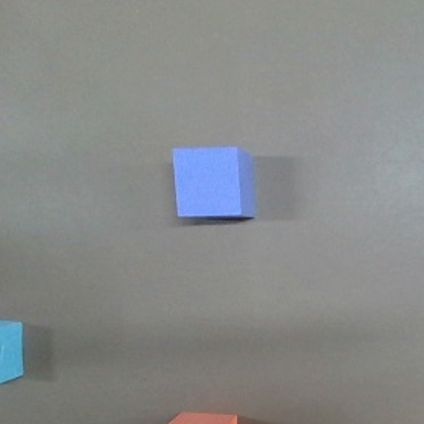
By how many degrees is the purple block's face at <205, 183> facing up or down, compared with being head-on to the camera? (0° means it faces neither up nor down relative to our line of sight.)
1° down
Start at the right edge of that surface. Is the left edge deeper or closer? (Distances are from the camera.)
Deeper
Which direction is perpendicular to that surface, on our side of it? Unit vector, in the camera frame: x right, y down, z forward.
(-0.28, 0.07, -0.96)
